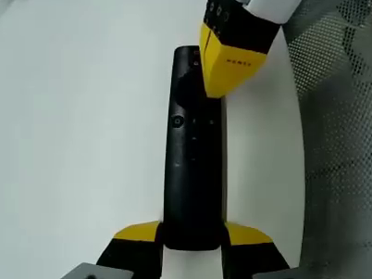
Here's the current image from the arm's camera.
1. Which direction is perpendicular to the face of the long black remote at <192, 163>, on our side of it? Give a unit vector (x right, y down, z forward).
(-0.04, -0.20, -0.98)
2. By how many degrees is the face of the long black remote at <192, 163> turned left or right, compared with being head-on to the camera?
0°
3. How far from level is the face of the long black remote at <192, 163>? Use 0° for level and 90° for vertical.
2°
